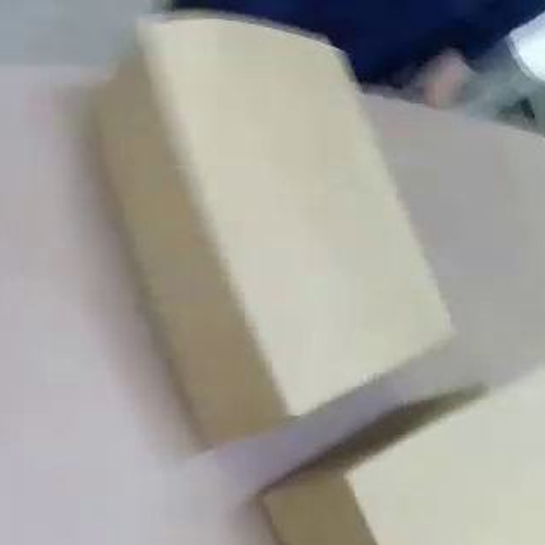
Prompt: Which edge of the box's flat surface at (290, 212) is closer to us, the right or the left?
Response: The left edge.

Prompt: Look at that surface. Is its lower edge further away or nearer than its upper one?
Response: Nearer.

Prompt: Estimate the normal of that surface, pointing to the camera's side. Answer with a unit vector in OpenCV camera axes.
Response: [0.62, -0.35, -0.71]

